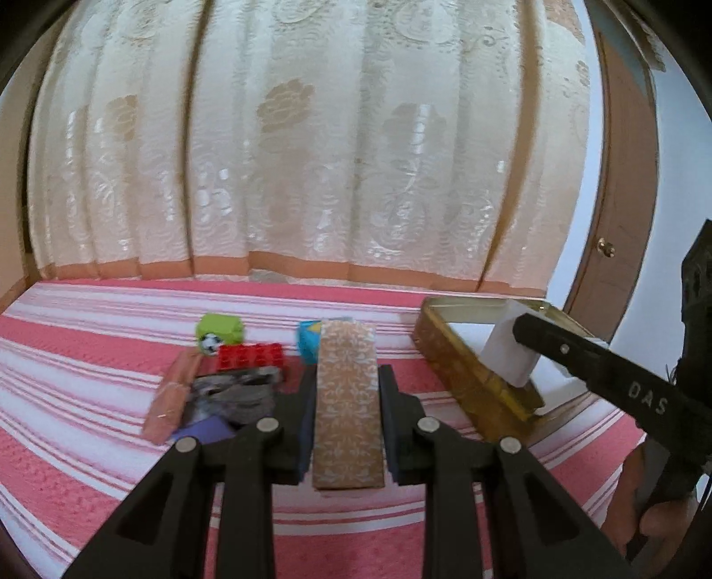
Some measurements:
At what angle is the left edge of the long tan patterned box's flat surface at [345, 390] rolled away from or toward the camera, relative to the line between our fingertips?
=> Toward by 2 deg
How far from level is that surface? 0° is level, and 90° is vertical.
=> 20 deg
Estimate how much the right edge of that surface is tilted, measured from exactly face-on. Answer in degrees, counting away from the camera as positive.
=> 3
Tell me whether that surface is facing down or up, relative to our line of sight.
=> Up
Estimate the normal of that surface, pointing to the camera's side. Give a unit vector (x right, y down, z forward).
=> (0.07, -0.72, -0.69)
